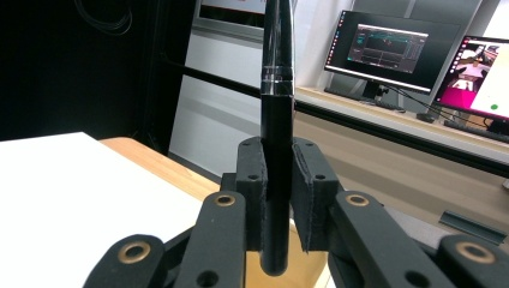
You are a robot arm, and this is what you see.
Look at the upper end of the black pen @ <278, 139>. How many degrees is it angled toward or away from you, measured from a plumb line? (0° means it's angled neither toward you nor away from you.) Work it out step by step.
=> Ends: upper <279, 0>; lower <277, 275>
Axis, lower to upper (right, down, forward): (-0.01, -0.99, -0.14)
Up: (0.24, -0.92, -0.30)
Result: 8 degrees away from me
